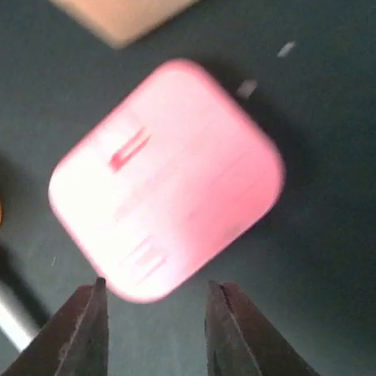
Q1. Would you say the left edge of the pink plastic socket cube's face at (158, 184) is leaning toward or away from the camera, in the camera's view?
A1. away

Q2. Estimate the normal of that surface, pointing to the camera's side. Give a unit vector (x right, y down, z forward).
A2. (-0.20, 0.02, -0.98)

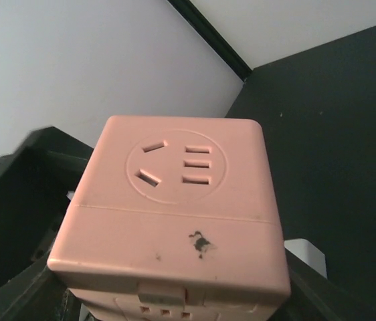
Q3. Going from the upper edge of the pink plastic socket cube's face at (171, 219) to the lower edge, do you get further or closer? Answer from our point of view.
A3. closer

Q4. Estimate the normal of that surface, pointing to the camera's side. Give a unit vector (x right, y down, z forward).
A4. (0.03, -0.64, -0.76)

